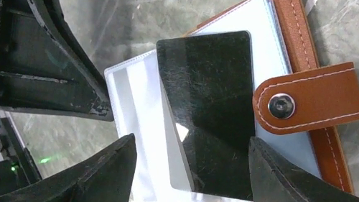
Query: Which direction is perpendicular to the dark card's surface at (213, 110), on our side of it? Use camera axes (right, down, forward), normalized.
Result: [-0.61, 0.11, -0.78]
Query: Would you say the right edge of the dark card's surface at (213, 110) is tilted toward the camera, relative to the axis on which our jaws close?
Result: Yes.
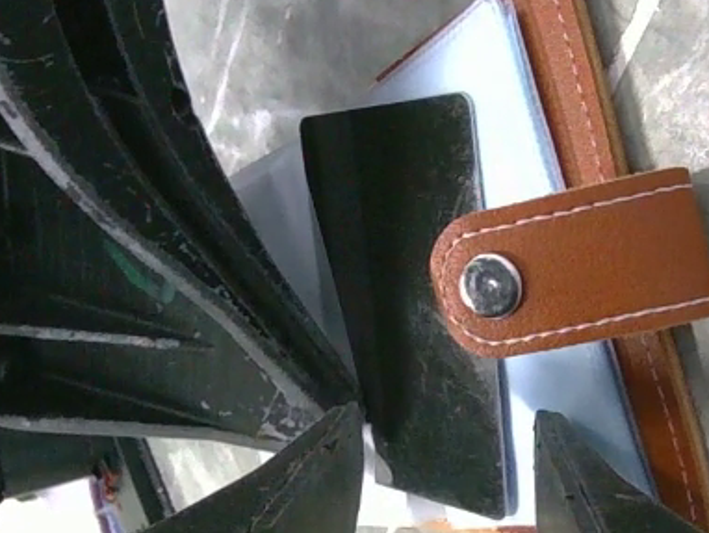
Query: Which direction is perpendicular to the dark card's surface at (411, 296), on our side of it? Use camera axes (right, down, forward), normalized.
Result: [-0.74, 0.15, -0.65]
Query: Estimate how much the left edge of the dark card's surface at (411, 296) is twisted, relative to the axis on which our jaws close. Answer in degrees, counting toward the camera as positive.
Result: -39
